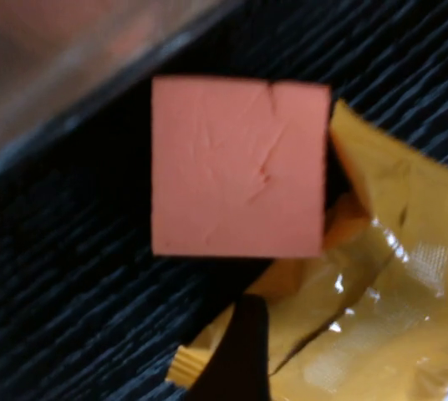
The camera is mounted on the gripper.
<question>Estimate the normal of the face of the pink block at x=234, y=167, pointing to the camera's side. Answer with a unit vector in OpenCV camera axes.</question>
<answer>[0.05, 0.08, -1.00]</answer>
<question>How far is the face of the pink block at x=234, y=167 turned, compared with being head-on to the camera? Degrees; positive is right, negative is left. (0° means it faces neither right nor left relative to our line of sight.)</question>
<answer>4</answer>
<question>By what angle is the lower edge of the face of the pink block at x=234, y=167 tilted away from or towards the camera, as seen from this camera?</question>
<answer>1 deg away</answer>
